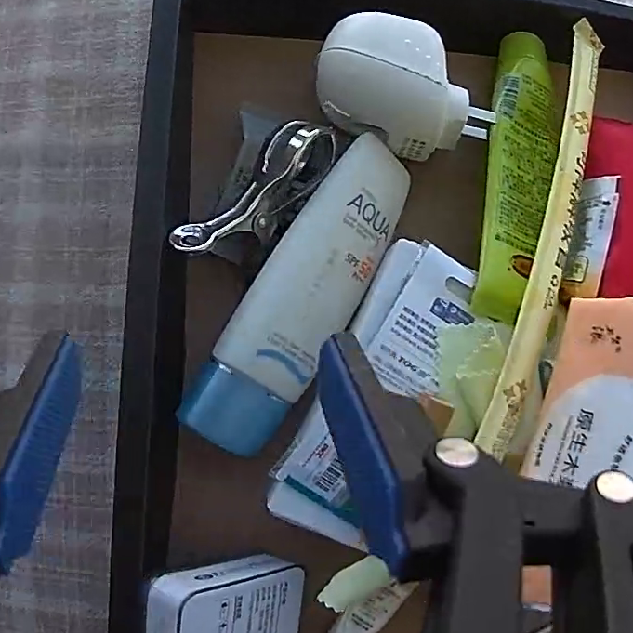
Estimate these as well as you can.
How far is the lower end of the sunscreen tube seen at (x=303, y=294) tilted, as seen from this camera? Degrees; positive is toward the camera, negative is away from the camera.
11
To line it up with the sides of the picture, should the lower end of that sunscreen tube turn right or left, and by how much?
Turn it 31° right
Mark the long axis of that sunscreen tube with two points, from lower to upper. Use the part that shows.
(x=209, y=442) and (x=389, y=142)
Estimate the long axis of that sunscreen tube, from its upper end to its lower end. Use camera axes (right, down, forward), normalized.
x=-0.50, y=0.85, z=-0.15
